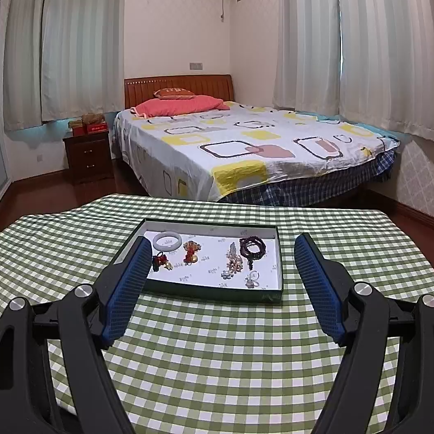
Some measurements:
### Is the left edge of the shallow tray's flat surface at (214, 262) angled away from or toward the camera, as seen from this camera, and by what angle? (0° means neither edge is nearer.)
Away by 3 degrees.

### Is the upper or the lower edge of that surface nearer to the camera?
Lower.

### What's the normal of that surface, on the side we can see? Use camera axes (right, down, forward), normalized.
[-0.03, -0.86, -0.52]

